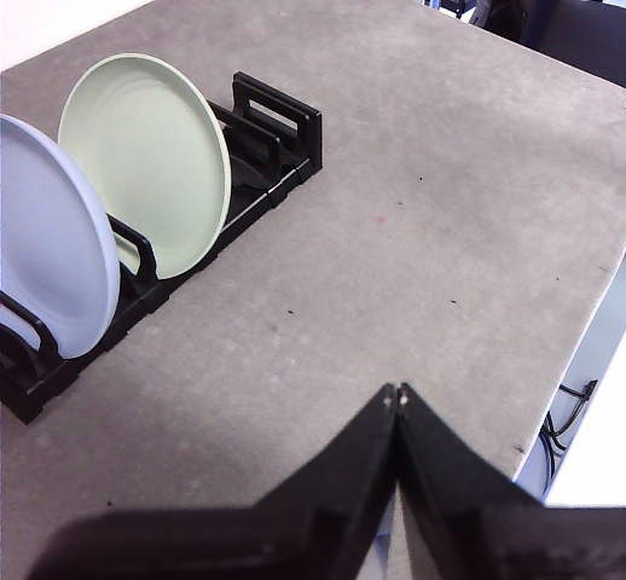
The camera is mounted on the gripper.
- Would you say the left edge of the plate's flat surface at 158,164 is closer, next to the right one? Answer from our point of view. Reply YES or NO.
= NO
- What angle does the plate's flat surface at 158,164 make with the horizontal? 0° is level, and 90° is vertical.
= 55°
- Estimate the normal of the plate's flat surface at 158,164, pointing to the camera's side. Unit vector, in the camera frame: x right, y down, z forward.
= [-0.47, 0.20, -0.86]
